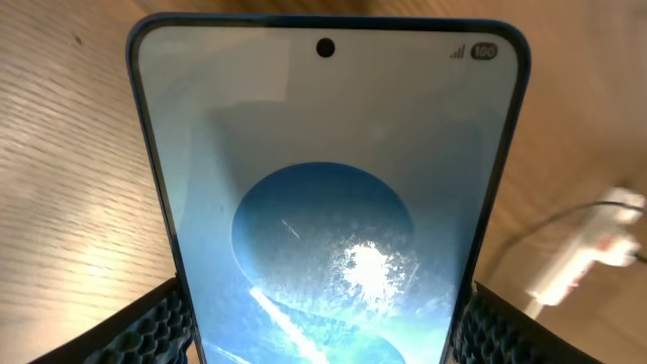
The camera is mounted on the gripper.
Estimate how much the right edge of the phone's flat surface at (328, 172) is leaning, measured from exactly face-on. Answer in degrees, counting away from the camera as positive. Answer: -2
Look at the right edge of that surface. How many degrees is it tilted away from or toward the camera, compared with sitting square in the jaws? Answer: 2 deg toward.
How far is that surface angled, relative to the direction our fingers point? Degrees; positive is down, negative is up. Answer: -3
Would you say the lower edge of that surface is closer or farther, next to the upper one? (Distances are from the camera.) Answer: Farther.
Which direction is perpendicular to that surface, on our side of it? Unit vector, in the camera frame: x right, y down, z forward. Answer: [-0.04, 0.39, -0.92]
